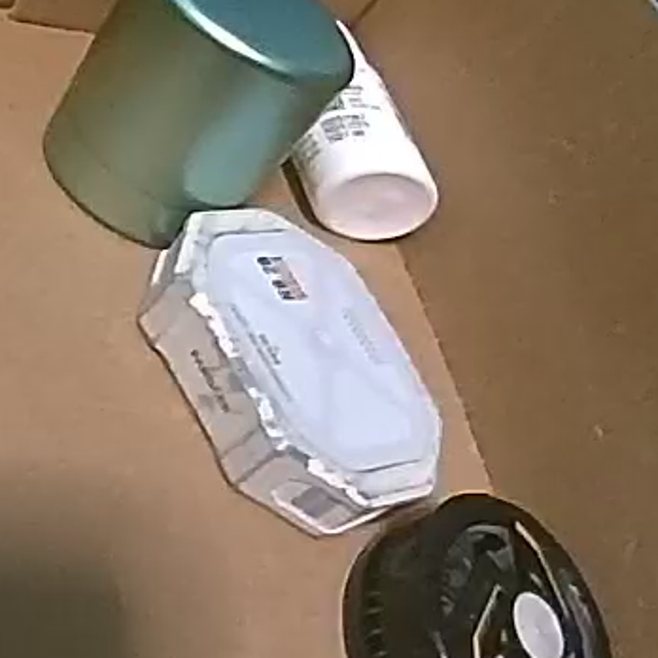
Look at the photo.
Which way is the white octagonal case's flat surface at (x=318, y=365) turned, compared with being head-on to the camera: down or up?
Up.

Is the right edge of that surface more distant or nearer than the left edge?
More distant.

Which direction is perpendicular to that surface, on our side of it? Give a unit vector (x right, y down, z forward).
[0.56, -0.52, -0.64]

